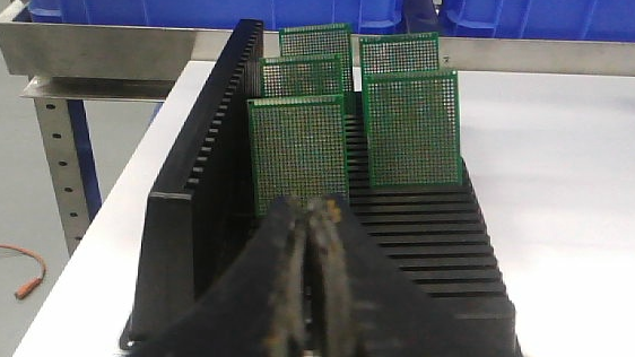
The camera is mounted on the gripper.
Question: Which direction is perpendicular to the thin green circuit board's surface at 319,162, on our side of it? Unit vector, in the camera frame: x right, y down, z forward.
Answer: x=-0.02, y=0.36, z=-0.93

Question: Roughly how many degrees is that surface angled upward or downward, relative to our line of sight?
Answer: 20° down.

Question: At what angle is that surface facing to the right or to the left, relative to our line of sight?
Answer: 1° left.

